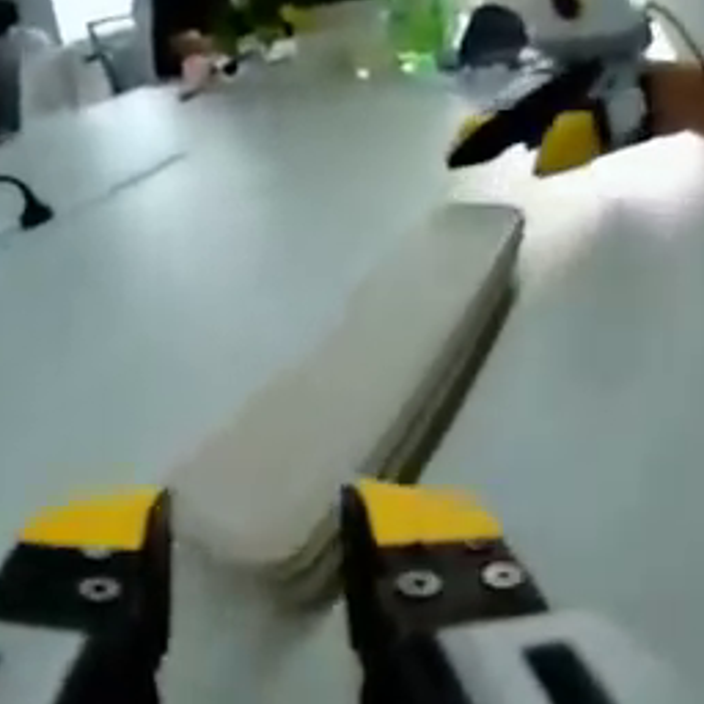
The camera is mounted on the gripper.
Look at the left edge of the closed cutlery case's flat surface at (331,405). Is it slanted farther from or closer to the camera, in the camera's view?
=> farther from the camera
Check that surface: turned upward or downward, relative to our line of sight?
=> upward
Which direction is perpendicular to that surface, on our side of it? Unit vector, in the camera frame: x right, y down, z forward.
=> [-0.11, -0.80, -0.60]
